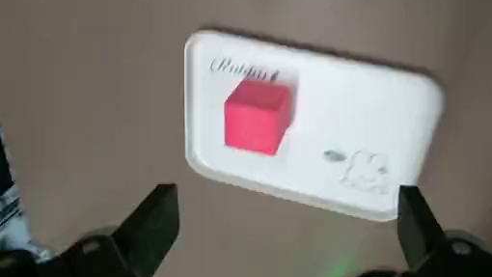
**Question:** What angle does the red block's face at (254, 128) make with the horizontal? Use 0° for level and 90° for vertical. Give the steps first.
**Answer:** Normal (right, down, forward): (-0.31, 0.46, -0.83)
Up: (-0.32, 0.54, -0.78)
Result: 6 degrees

